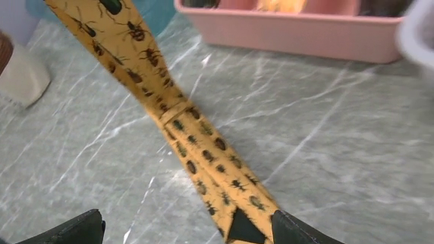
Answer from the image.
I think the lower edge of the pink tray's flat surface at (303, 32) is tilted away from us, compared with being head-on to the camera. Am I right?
Yep
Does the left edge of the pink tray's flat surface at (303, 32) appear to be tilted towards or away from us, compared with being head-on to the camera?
Away
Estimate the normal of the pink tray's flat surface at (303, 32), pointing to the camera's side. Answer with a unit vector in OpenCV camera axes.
[-0.35, 0.91, -0.23]
